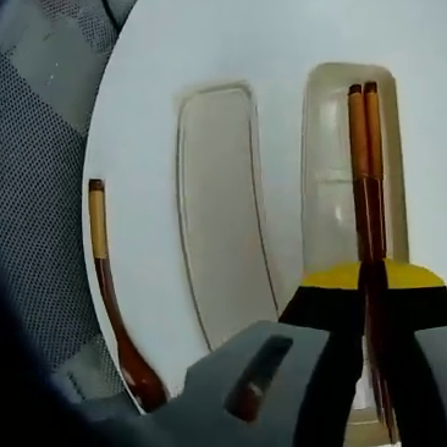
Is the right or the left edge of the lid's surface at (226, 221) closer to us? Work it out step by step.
Normal (right, down, forward): (-0.33, -0.03, -0.94)
Result: The right edge

